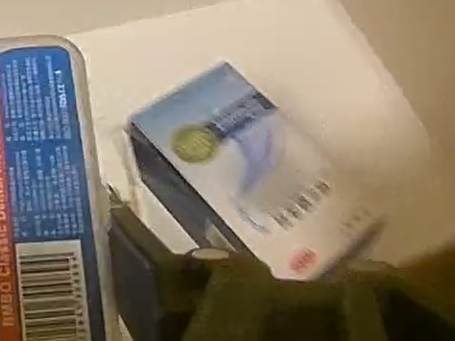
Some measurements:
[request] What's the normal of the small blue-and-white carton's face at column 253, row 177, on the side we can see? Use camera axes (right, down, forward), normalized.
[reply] x=0.15, y=-0.56, z=-0.81
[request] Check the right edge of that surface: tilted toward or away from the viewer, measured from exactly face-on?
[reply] away from the viewer
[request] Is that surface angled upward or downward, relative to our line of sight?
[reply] upward
